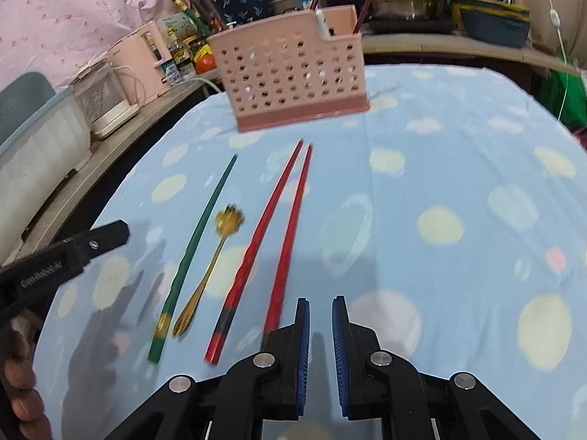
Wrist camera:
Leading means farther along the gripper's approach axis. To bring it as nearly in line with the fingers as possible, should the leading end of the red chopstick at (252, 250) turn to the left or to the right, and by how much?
Turn it 14 degrees to the left

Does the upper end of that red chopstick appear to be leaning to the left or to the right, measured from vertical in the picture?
To the right

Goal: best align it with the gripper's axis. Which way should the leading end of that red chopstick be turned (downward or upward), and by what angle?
Turn it 37 degrees downward

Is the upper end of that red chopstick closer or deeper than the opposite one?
Deeper

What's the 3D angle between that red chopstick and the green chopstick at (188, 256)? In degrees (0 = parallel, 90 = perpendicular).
7 degrees

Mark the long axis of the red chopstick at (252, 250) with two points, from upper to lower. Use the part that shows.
(301, 140) and (210, 363)

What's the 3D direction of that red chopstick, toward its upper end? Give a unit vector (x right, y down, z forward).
(0.25, -0.73, 0.64)

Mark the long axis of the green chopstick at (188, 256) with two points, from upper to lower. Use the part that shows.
(236, 154) and (152, 362)

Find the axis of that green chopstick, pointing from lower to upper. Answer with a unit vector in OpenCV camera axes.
(0.13, -0.72, 0.68)

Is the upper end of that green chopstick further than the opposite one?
Yes

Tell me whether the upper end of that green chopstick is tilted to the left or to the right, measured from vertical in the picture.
To the right

